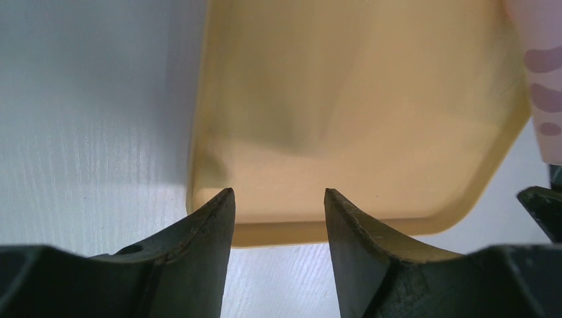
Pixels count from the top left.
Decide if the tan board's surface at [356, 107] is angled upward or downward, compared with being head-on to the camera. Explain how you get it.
Normal (right, down, forward): x=0.31, y=0.47, z=-0.83
Result: Downward
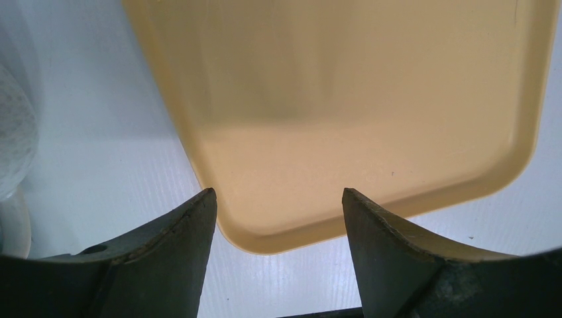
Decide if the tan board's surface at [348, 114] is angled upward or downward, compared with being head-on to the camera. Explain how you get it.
Normal (right, down, forward): x=0.10, y=0.42, z=-0.90
Result: Downward
